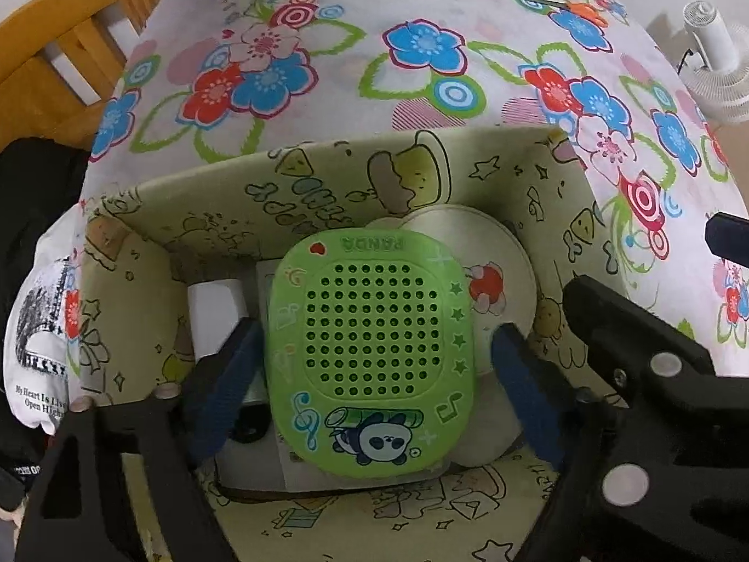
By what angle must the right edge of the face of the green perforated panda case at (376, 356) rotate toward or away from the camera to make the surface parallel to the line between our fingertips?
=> turn it toward the camera by 3 deg
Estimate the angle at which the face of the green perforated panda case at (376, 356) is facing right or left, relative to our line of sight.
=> right by 4 deg
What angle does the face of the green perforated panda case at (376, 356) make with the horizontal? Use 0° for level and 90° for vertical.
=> 3 deg
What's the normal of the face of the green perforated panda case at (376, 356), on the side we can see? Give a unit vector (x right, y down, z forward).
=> [0.06, -0.21, -0.98]
